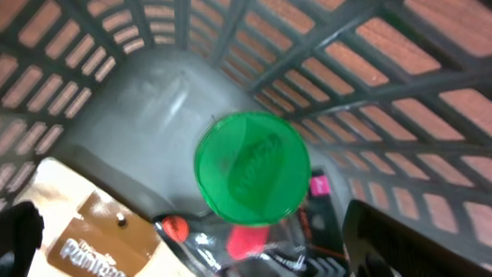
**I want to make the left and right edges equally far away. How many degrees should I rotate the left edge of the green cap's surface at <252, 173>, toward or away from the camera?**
Turn it away from the camera by 8 deg

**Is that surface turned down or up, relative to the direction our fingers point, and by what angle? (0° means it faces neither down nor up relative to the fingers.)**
Up by 29 deg

